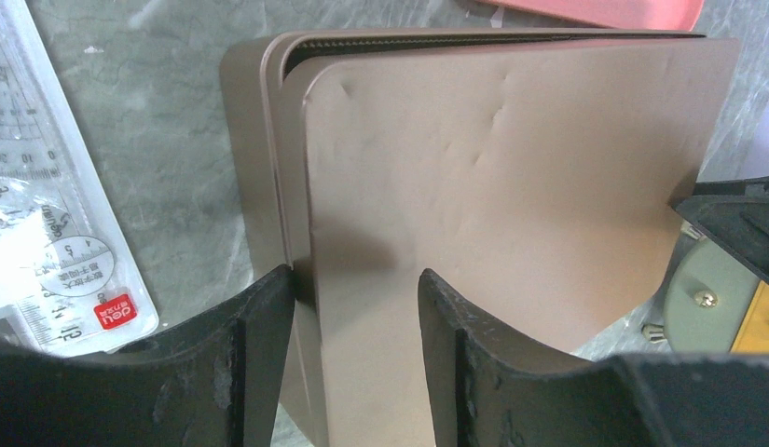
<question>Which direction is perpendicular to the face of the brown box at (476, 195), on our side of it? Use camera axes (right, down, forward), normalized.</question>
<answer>(0.57, 0.32, -0.75)</answer>
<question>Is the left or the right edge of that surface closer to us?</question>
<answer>left</answer>
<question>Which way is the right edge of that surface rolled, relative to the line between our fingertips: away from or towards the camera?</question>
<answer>away</answer>
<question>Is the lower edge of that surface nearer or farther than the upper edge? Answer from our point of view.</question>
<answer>farther</answer>
